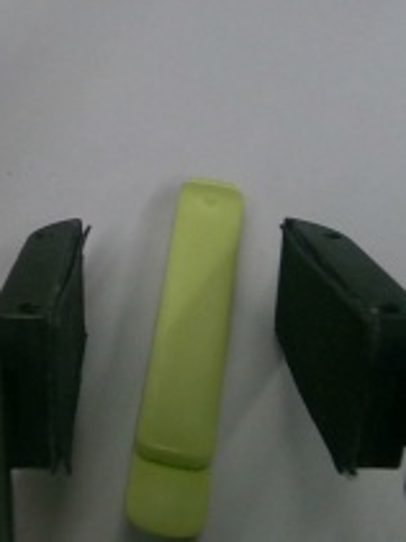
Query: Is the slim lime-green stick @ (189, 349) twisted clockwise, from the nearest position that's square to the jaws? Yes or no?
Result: Yes.
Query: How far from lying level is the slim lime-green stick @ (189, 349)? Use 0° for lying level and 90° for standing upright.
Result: 0°.
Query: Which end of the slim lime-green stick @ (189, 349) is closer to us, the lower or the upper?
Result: Lower.
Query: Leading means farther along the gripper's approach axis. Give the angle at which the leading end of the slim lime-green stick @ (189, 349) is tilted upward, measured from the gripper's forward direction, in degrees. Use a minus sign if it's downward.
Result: 46
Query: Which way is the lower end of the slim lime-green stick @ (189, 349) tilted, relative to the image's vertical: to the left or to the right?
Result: Left.
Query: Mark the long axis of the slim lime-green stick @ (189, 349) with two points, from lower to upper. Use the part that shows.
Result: (160, 537) and (214, 181)
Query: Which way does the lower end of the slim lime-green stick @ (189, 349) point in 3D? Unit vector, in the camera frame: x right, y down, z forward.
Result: [-0.14, 0.91, -0.40]
